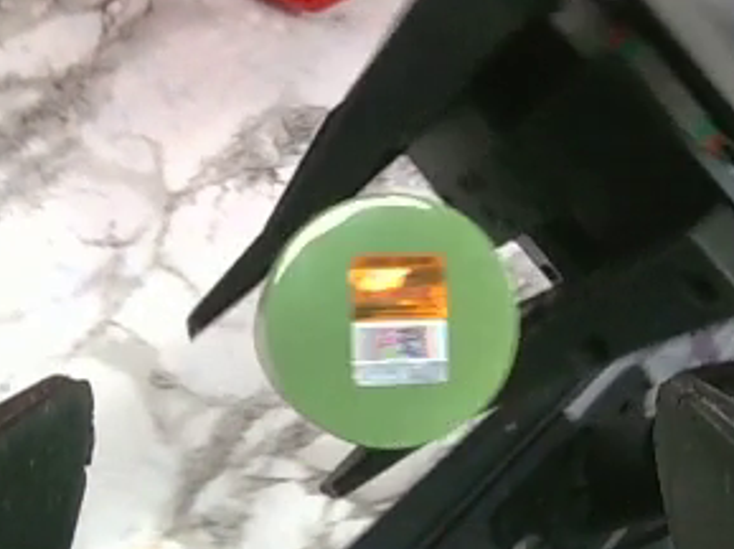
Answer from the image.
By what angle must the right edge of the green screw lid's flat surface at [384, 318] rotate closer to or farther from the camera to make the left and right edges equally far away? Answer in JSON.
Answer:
{"turn": "closer", "degrees": 9}
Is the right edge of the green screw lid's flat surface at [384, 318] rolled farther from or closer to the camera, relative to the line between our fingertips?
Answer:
farther
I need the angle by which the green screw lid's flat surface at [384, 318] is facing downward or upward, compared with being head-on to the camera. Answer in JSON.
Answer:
{"direction": "none", "degrees": 0}
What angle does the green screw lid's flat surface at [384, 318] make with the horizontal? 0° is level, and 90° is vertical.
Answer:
35°
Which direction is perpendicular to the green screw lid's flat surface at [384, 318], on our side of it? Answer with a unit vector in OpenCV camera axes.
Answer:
x=0.13, y=-0.04, z=-0.99
